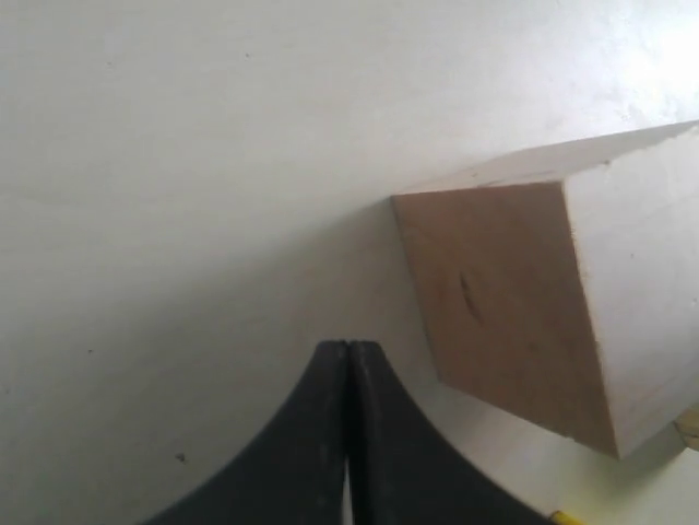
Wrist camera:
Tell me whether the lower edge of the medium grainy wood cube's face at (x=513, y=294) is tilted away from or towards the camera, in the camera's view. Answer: away
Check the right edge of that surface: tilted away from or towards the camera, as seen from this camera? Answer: towards
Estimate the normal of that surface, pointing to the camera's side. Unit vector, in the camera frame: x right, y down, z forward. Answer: [-0.86, 0.31, -0.40]
